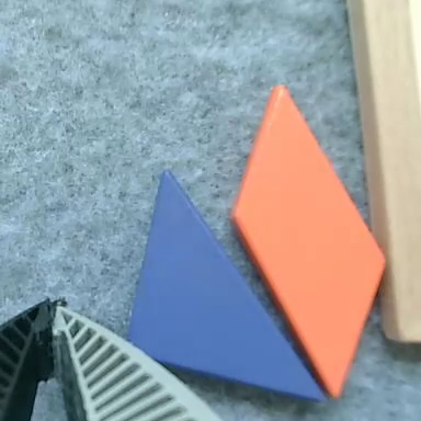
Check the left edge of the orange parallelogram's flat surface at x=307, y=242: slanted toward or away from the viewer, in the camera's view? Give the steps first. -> Normal (right, down, forward): [0.13, -0.12, -0.98]
Result: toward
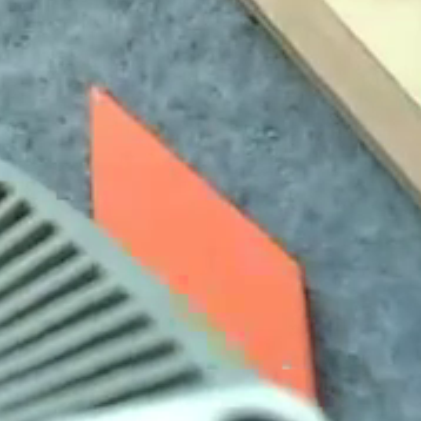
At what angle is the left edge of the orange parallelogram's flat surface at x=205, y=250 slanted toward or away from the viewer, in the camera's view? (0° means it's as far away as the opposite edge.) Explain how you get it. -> Normal (right, down, forward): [-0.07, -0.15, -0.99]
Result: away by 5°
